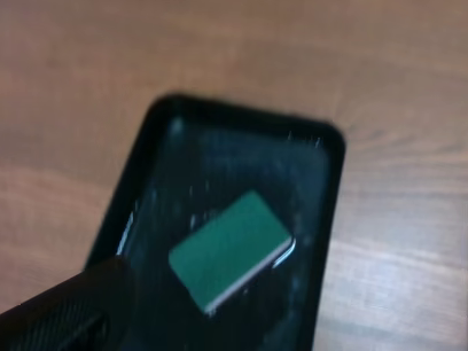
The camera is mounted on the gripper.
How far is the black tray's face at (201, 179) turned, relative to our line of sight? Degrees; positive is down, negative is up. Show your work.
Normal (right, down, forward): x=-0.12, y=-0.30, z=-0.94
Result: -18

